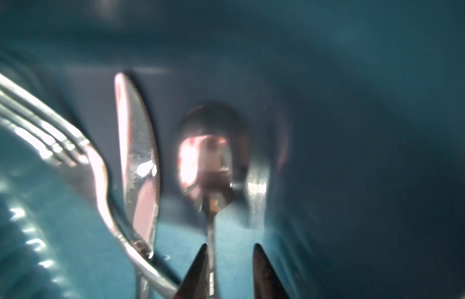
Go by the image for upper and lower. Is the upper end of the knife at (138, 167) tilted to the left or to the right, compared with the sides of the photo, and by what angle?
to the left by 6°
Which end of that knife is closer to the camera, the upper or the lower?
the upper end
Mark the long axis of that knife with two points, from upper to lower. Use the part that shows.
(128, 73) and (148, 261)
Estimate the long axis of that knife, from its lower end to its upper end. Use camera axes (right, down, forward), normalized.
[0.11, -0.93, -0.35]
